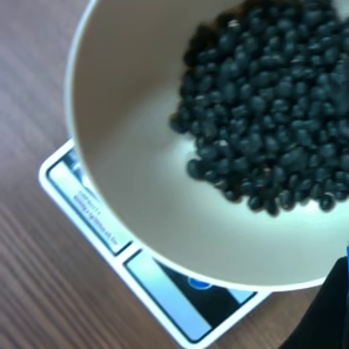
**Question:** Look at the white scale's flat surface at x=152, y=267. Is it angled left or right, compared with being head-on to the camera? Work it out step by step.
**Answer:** Normal (right, down, forward): x=-0.45, y=0.11, z=-0.88
Result: left

